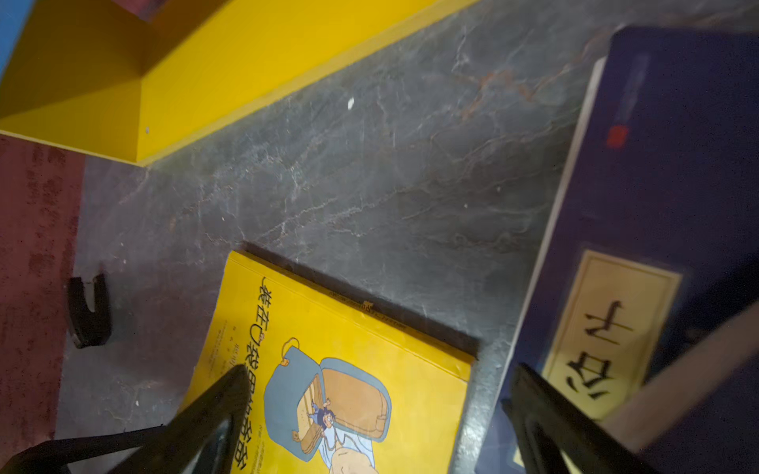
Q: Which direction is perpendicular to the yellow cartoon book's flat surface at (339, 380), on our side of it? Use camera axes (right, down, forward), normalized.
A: [-0.49, -0.10, -0.87]
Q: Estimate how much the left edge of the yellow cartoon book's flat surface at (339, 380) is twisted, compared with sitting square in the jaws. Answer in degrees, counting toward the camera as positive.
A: -31
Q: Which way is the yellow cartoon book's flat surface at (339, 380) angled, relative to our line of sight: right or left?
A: left
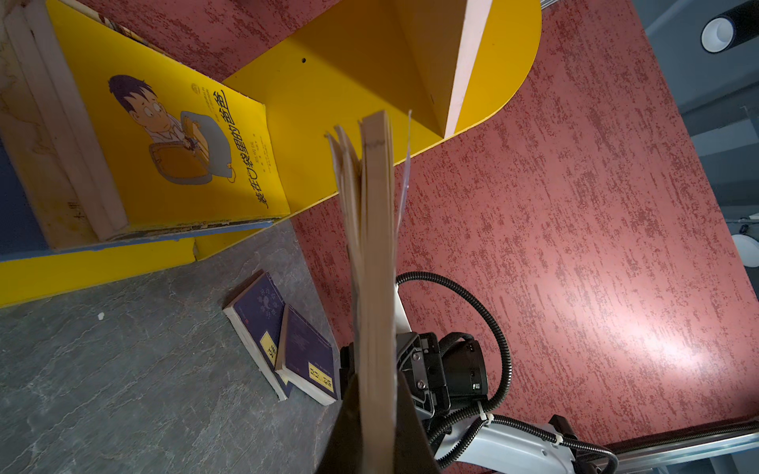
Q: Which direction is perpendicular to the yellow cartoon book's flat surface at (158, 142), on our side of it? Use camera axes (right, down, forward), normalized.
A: [0.92, -0.33, -0.20]
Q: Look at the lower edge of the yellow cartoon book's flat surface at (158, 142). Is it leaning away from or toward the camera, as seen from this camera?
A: toward the camera
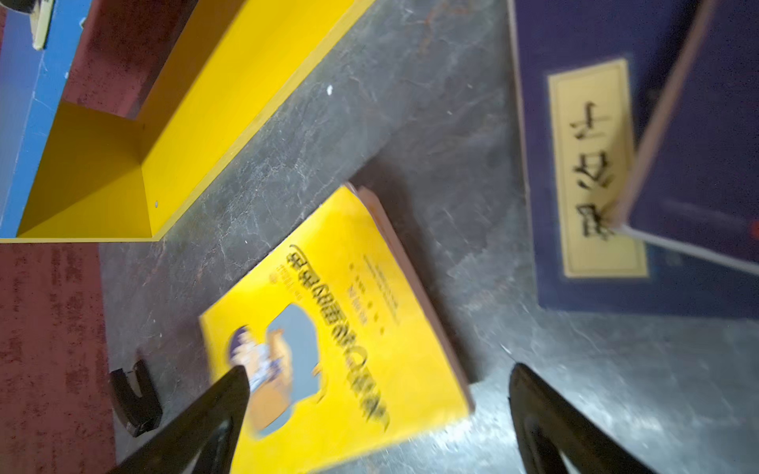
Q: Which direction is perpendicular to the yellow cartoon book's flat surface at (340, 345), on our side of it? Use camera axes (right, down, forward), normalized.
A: [-0.49, 0.02, -0.87]
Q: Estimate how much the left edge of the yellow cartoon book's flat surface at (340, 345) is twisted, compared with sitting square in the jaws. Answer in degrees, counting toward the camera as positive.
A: -31
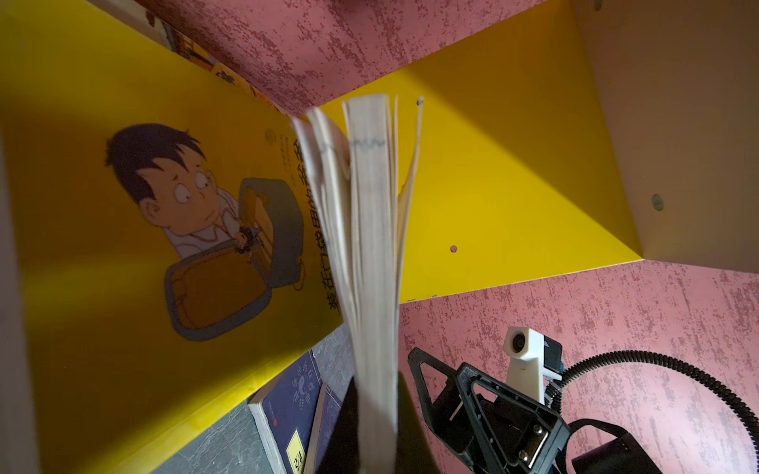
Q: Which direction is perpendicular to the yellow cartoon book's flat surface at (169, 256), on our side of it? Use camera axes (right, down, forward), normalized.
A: [0.94, -0.20, -0.28]
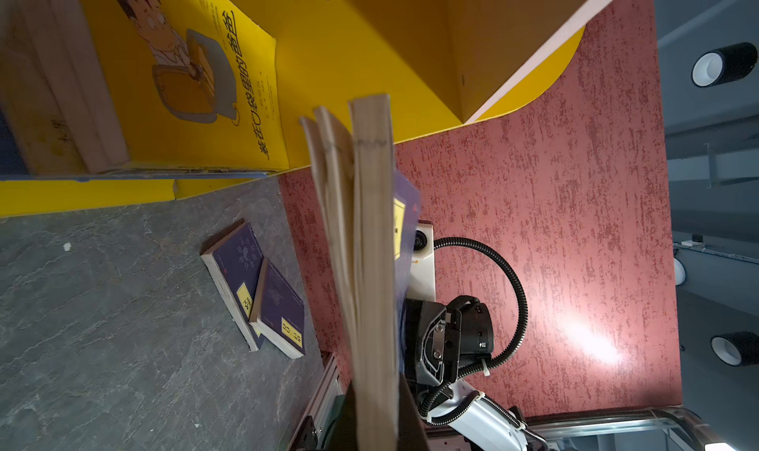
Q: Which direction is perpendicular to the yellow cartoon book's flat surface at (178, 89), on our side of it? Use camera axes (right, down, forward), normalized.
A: [0.98, -0.15, -0.12]
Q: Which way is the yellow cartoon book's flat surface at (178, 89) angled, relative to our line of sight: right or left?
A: right
